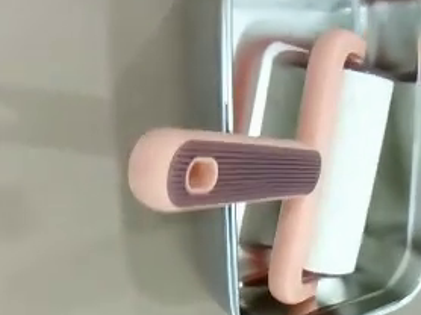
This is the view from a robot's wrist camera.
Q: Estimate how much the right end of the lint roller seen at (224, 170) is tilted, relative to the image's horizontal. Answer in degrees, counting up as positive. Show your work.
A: Ends: right (320, 174); left (129, 168)
Result: -2
